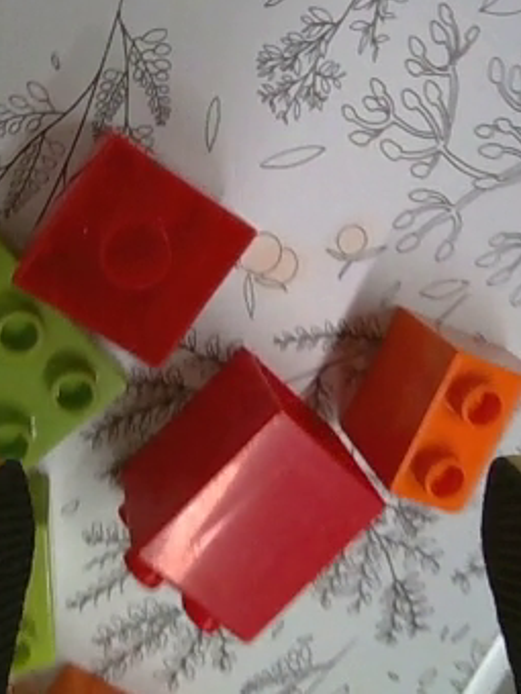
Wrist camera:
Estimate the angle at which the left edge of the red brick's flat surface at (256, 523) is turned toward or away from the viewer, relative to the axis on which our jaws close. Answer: Toward by 13 deg.
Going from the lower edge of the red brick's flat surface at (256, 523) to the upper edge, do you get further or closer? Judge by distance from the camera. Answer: Closer.
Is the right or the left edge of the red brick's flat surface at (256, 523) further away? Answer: Right.
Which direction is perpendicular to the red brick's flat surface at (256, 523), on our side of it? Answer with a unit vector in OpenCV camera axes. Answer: (0.23, 0.35, -0.91)
